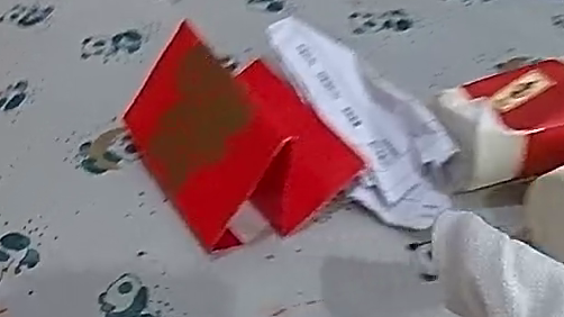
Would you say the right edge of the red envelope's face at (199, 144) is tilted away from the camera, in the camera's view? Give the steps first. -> Normal (right, down, forward): [-0.68, -0.12, -0.72]
Result: no
